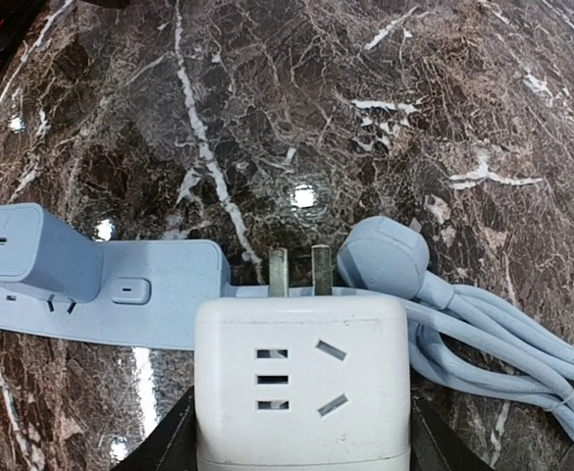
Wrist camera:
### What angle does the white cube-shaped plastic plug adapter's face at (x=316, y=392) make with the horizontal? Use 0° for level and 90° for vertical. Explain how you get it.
Normal (right, down, forward): x=-0.01, y=-0.30, z=-0.95
Up: x=-0.03, y=-0.33, z=-0.95
Result: 2°

